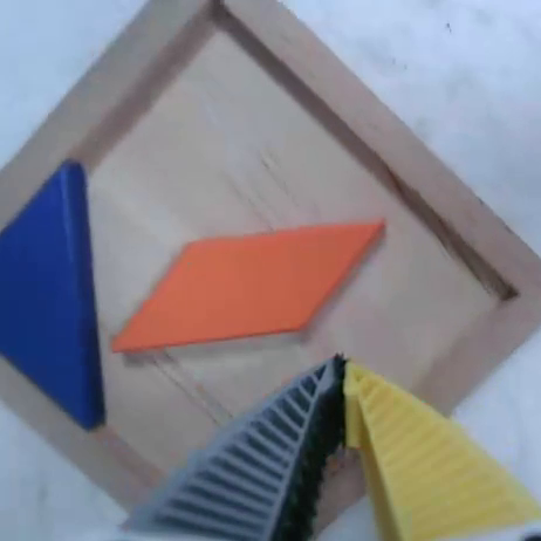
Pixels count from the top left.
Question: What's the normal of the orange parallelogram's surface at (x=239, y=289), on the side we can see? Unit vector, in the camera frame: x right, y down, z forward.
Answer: x=-0.24, y=0.05, z=-0.97

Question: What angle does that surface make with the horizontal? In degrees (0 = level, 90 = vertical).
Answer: 3 degrees.

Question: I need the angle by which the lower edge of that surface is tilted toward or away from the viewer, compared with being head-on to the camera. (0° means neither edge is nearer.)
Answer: Away from the viewer by 5 degrees.

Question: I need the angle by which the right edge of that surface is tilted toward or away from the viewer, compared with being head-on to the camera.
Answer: Toward the viewer by 17 degrees.

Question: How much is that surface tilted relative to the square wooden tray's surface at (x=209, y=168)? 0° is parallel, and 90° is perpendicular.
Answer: 3 degrees.

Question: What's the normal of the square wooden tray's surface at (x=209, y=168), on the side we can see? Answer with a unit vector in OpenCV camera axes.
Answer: x=-0.21, y=0.10, z=-0.97

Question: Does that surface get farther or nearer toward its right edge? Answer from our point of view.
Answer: Nearer.

